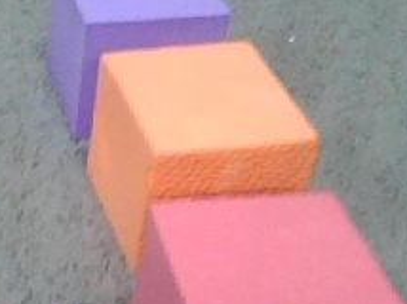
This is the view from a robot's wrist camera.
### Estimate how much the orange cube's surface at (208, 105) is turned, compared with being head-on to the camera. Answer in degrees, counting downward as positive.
-56

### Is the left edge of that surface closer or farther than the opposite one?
Closer.

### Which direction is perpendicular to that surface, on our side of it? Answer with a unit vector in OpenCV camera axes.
(0.15, -0.79, -0.60)

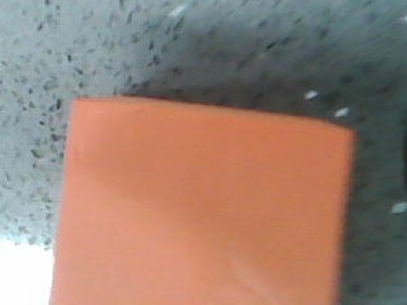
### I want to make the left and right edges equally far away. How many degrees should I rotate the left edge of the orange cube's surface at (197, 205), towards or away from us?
Turn it towards us by 2°.

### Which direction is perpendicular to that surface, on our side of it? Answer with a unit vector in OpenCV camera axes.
(-0.02, 0.10, -0.99)

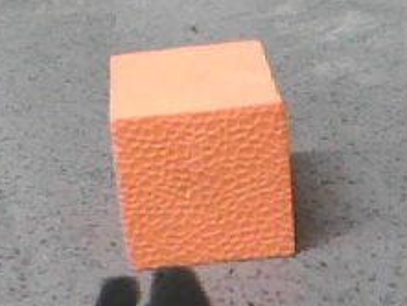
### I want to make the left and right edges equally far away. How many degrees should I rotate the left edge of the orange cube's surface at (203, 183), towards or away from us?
Turn it away from us by 5°.

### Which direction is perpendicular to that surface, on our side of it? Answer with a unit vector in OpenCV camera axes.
(0.08, 0.46, -0.88)

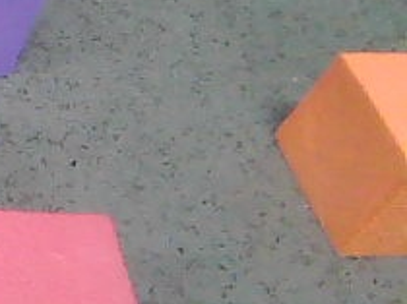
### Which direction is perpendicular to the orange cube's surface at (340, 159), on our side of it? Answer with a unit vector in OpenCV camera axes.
(-0.87, 0.04, -0.49)

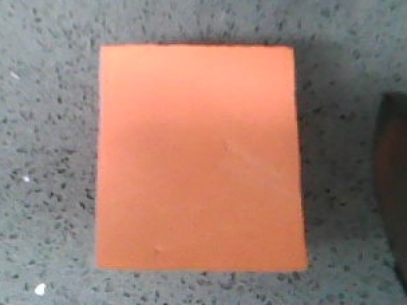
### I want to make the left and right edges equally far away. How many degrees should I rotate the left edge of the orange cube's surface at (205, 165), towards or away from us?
Turn it away from us by 6°.

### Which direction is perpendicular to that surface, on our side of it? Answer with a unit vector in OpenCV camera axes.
(0.10, -0.12, -0.99)

